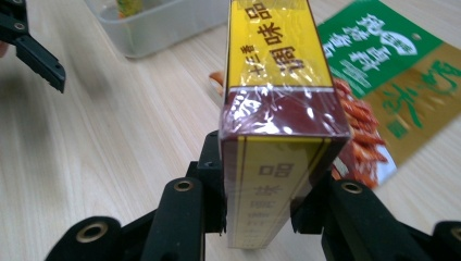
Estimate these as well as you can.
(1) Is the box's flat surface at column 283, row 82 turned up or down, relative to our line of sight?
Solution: Up
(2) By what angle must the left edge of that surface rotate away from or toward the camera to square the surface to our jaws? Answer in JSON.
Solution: {"turn": "toward", "degrees": 1}
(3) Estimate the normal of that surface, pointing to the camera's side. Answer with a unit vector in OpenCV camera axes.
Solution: (-0.01, -0.52, -0.85)
